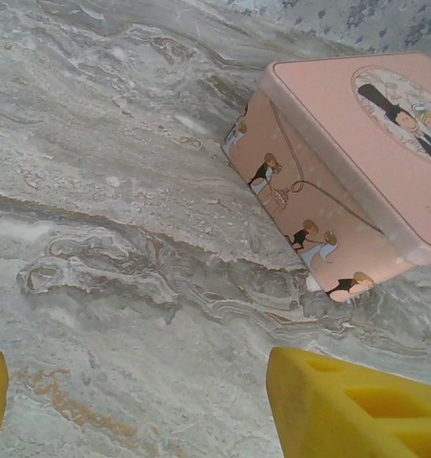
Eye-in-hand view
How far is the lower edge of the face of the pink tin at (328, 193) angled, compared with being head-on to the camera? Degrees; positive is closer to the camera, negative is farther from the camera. -15
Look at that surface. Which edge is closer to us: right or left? The right edge
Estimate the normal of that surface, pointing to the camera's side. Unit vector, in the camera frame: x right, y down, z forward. x=-0.75, y=0.27, z=-0.61
